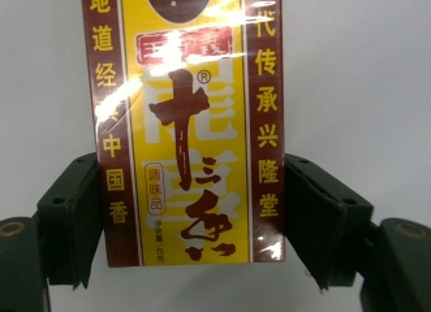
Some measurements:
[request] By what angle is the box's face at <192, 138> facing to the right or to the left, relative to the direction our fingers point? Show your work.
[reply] Normal (right, down, forward): [0.14, 0.15, -0.98]
Fingers: [-0.18, -0.30, 0.94]
Result: to the left by 3°
